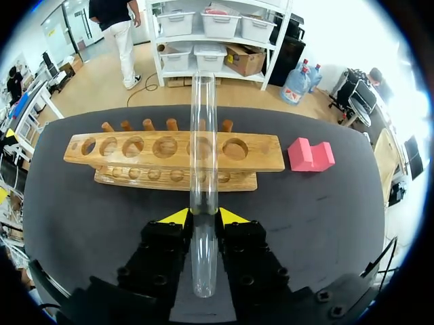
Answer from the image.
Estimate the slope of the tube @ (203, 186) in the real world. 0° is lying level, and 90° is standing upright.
18°
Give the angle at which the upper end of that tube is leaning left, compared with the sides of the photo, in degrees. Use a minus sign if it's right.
0
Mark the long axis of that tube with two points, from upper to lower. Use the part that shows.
(204, 72) and (205, 297)
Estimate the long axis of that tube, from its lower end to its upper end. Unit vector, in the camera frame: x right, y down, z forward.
(-0.01, -1.00, 0.09)
